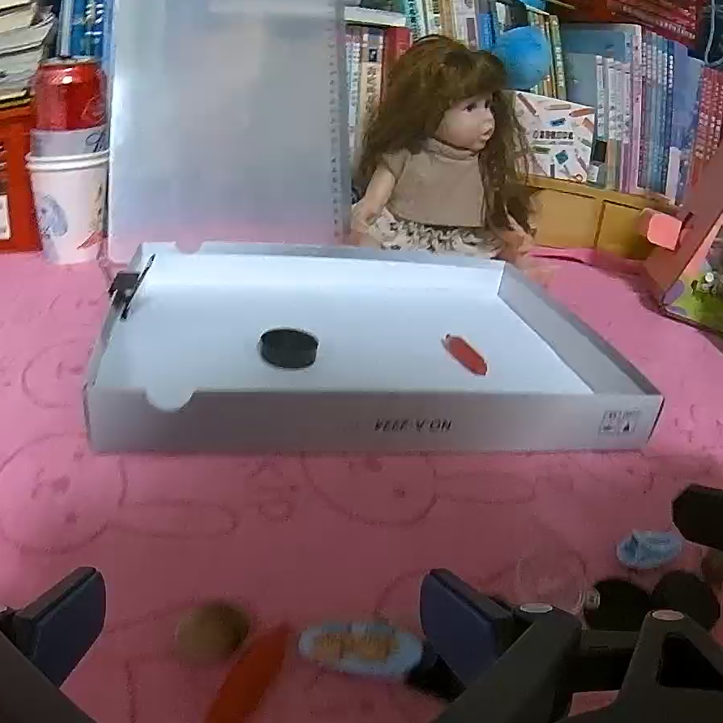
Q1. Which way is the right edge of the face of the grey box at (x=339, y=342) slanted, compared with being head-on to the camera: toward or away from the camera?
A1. Away.

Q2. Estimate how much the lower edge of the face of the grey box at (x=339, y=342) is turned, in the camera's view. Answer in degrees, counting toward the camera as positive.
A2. 64

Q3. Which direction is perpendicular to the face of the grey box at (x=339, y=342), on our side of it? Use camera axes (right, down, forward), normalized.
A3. (0.14, -0.88, -0.46)

